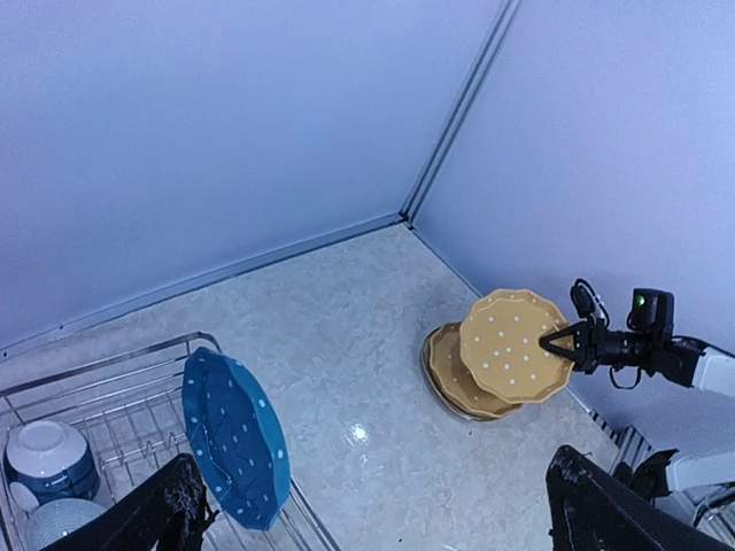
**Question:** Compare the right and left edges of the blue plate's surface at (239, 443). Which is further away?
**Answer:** The left edge.

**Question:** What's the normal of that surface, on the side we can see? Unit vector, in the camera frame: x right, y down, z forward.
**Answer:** [-0.69, 0.05, -0.72]

